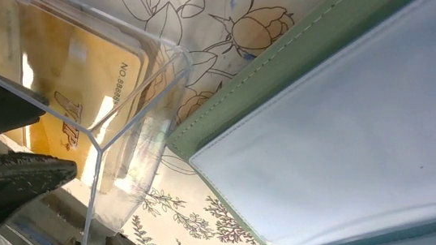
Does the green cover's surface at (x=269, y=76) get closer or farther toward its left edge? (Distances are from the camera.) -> farther
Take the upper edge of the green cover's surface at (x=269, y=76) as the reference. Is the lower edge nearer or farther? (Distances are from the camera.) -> farther
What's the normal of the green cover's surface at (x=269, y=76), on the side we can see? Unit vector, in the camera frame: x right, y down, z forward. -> (-0.35, 0.48, -0.81)
